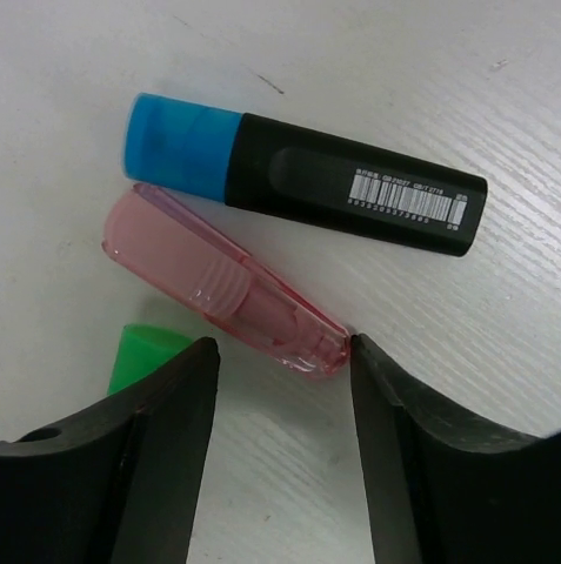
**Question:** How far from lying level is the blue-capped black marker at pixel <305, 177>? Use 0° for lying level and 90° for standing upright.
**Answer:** 2 degrees

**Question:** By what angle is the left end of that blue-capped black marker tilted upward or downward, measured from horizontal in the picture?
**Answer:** up by 14 degrees

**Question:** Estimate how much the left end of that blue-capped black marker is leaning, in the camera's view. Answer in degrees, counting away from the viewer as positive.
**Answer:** 5

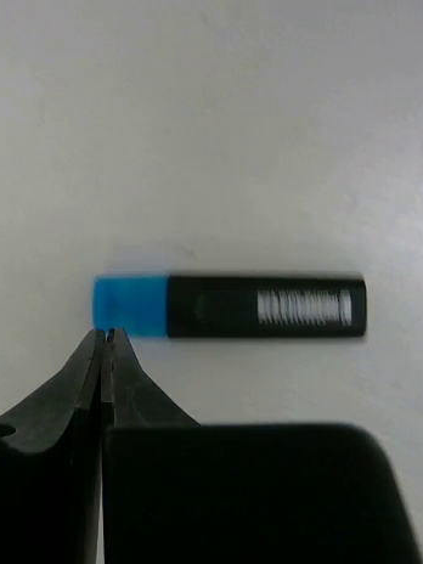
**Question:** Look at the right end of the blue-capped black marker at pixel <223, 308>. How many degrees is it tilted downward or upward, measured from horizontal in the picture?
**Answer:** 0 degrees

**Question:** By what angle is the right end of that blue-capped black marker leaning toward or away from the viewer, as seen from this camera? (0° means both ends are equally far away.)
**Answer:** toward by 4 degrees

